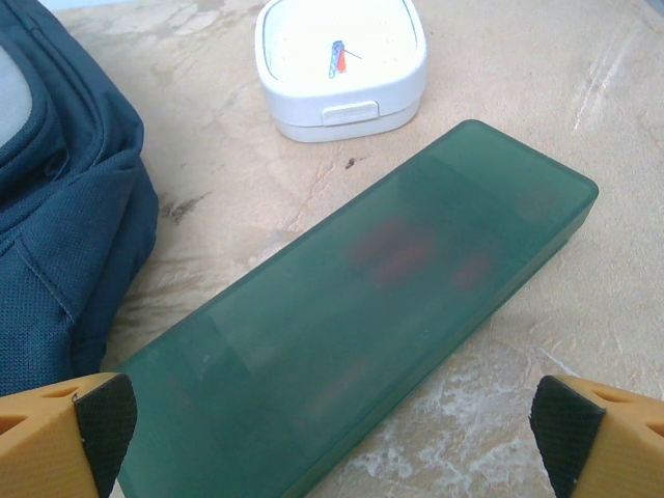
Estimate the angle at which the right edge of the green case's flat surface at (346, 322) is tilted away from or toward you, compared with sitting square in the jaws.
5 degrees toward.
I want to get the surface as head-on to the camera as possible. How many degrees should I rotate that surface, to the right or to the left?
Turn it 4 degrees right.
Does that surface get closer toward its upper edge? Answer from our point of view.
No.
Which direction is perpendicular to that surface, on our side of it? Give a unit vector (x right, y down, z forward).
(-0.09, -0.58, -0.81)
